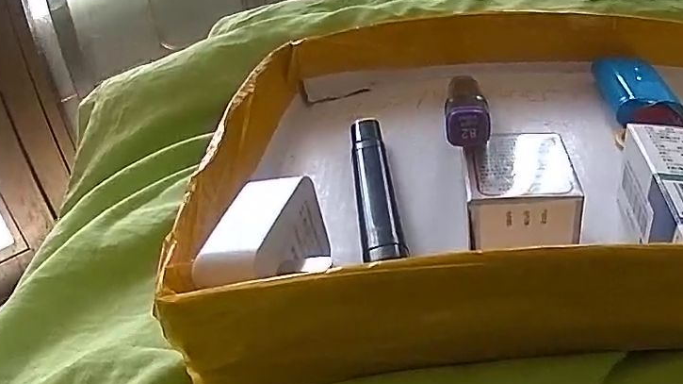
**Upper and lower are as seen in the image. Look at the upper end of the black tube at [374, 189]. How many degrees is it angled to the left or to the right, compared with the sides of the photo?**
To the left by 9°

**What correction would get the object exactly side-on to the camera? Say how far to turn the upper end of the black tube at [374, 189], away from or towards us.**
Turn it towards us by 60°

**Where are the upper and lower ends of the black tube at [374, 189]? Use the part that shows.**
[364, 118] and [386, 261]

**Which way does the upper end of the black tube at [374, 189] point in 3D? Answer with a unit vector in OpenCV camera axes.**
(-0.05, -0.51, 0.86)

